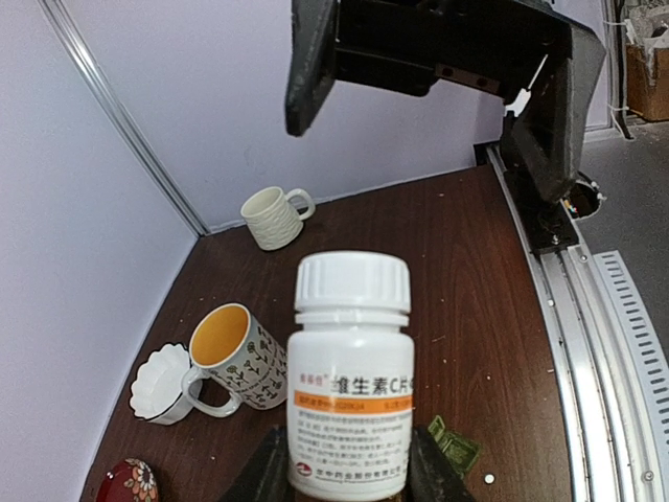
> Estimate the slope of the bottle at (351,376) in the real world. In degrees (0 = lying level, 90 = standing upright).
28 degrees
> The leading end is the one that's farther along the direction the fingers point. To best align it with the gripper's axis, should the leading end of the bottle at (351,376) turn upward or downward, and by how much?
Turn it downward by 50 degrees
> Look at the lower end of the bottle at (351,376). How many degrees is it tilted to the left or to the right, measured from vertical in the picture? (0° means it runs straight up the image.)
To the left by 3 degrees
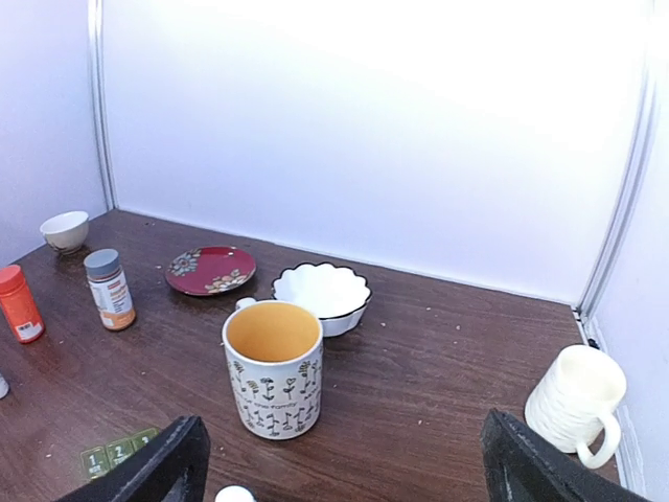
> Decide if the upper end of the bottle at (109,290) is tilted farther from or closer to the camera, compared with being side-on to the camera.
Closer to the camera
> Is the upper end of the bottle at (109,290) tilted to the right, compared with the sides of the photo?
No
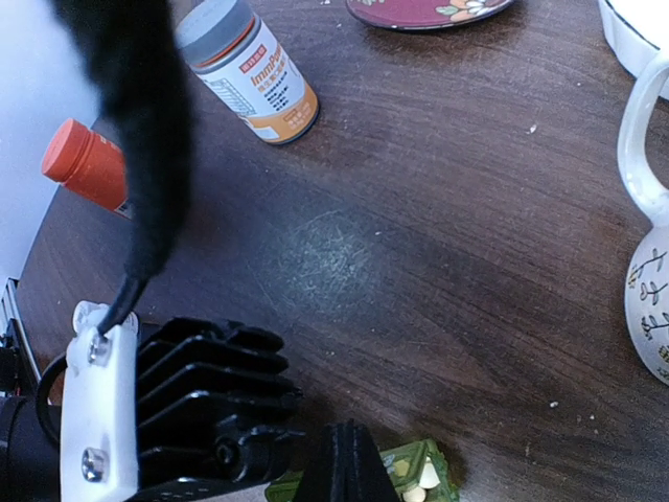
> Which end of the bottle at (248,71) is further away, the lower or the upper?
The lower end
